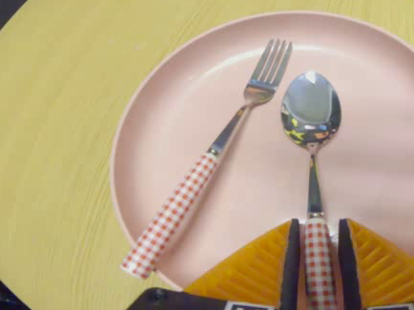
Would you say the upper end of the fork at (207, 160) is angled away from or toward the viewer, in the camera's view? Away from the viewer.
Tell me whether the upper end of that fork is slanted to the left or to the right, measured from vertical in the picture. To the right.
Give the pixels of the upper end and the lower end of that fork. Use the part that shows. (293, 44) and (136, 276)
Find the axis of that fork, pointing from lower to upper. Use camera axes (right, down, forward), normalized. [0.51, -0.80, 0.30]
